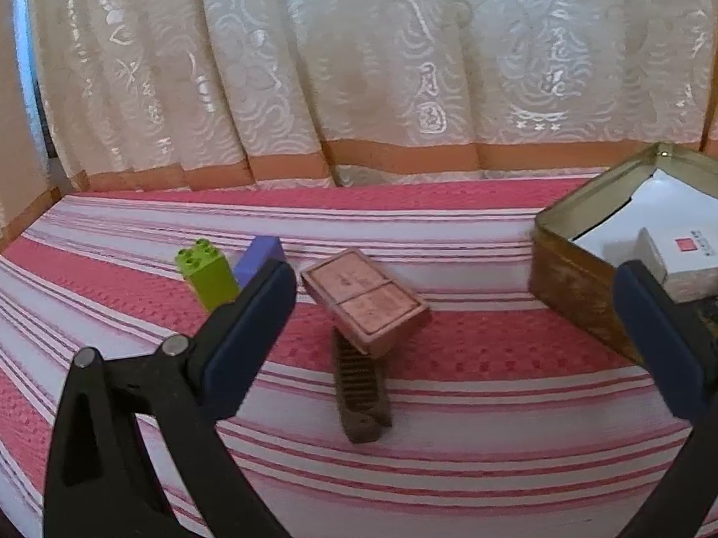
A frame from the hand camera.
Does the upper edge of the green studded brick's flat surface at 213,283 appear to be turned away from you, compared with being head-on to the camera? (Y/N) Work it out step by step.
Normal (right, down, forward): [0.64, 0.34, -0.69]
Result: N
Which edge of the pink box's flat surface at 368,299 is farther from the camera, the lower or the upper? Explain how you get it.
Normal (right, down, forward): [-0.09, -0.78, -0.61]
Result: Upper.
